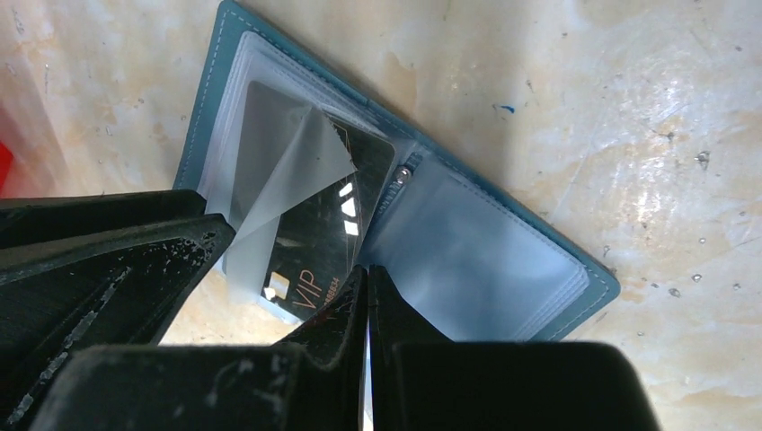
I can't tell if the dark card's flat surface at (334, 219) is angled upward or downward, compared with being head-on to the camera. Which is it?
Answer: downward
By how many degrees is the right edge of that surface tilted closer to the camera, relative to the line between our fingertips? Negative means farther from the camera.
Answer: 15
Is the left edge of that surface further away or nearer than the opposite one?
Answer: further away
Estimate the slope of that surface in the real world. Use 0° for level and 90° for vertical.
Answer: 6 deg
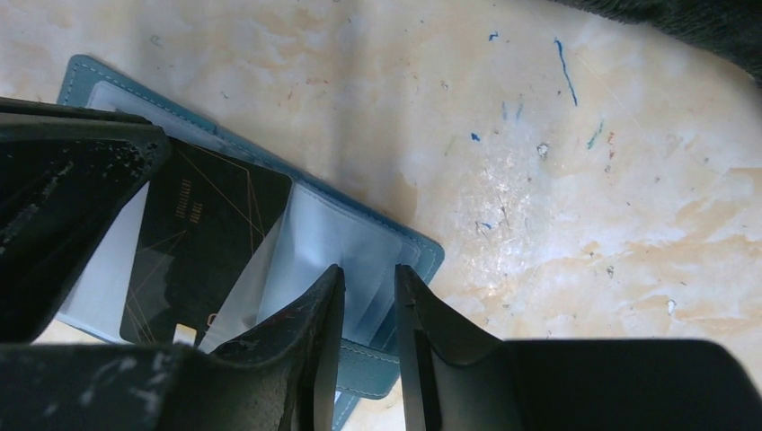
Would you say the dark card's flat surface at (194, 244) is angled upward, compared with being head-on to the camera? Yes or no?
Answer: no
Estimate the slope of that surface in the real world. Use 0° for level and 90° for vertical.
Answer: 2 deg
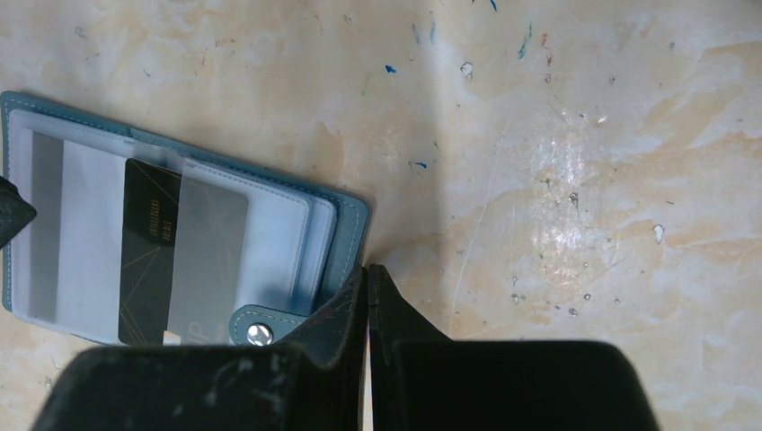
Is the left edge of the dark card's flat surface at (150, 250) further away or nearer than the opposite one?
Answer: further away
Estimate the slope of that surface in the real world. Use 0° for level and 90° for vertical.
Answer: 2 deg
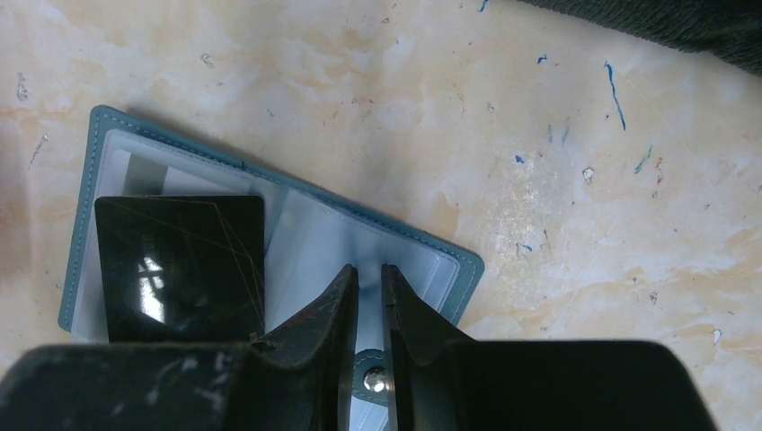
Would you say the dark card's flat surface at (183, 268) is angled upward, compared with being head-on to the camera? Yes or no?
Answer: no
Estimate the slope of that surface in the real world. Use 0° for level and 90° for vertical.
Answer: 15 deg
